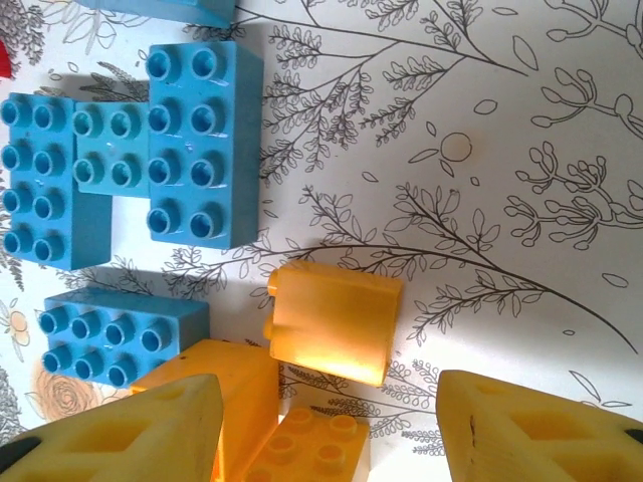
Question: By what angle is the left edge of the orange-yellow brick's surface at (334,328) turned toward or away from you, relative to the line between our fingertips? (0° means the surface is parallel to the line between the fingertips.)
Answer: away from me by 18 deg

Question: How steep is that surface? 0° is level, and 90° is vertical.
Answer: 1 deg

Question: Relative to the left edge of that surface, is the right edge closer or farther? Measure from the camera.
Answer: closer

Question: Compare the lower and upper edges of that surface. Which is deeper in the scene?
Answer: the lower edge

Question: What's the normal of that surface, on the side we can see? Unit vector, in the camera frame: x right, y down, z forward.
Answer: [-0.31, 0.12, -0.94]

